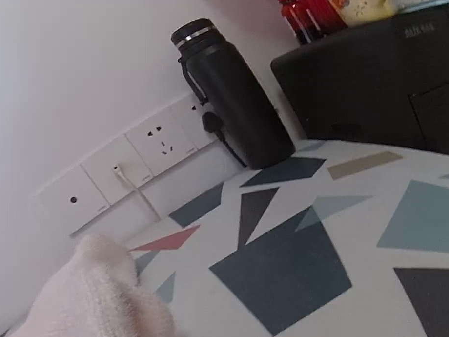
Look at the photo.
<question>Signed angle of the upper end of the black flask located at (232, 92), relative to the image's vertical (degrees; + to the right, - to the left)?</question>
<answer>-33</answer>
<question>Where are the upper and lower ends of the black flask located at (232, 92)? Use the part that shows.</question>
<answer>(183, 25) and (275, 164)</answer>
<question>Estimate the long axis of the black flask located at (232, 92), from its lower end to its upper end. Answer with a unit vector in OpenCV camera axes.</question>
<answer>(-0.49, -0.85, -0.16)</answer>
